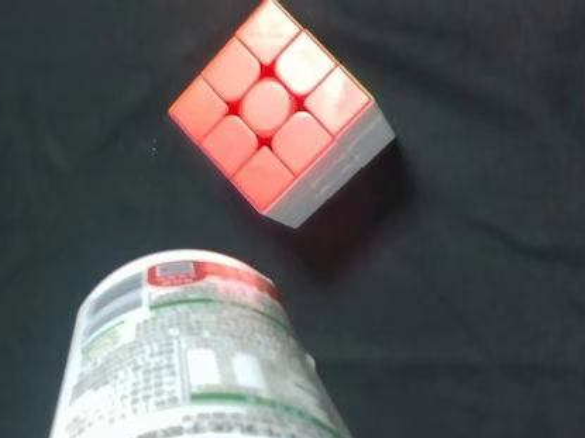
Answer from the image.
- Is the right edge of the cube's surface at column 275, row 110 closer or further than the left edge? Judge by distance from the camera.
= Closer.
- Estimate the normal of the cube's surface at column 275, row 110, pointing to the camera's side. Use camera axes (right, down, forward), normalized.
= x=-0.23, y=-0.10, z=-0.97
